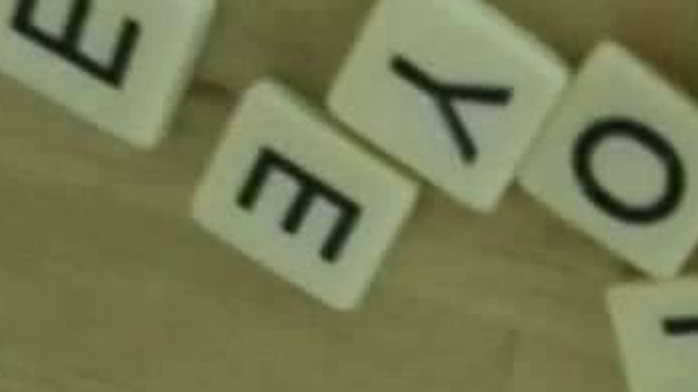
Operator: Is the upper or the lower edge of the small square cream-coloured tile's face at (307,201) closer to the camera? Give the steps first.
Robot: Normal (right, down, forward): x=-0.41, y=0.35, z=-0.84
Result: Upper
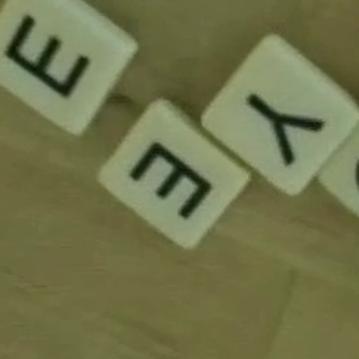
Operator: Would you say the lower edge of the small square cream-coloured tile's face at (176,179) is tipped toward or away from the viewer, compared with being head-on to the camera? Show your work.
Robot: Normal (right, down, forward): x=-0.39, y=0.38, z=-0.84
Result: Away
